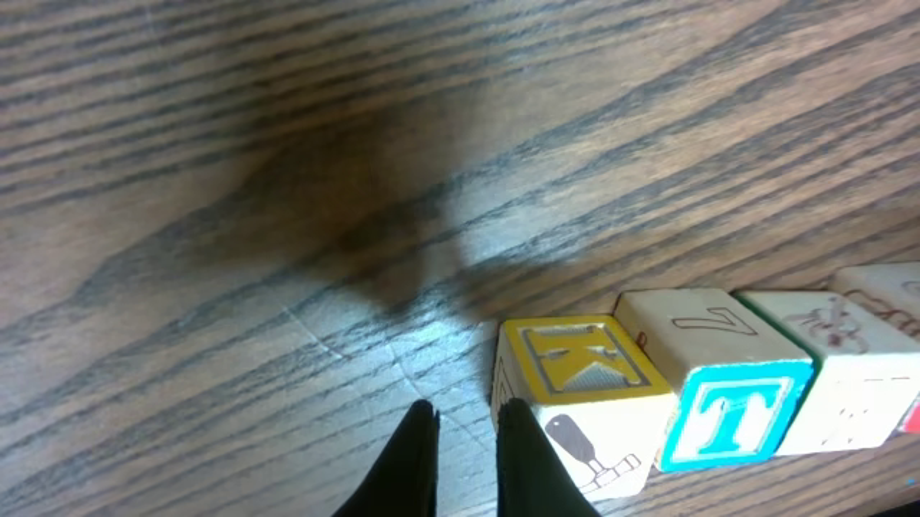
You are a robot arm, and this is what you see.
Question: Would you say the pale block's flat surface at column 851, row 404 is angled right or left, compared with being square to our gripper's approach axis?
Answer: right

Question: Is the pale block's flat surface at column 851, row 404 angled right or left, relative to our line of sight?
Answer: right

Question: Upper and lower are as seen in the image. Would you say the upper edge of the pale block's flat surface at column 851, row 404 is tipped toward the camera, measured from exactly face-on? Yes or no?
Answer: yes

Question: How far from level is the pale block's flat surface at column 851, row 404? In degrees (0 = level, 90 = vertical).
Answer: 4°

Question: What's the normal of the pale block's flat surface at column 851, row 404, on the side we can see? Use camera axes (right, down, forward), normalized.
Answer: (0.17, 0.38, -0.91)

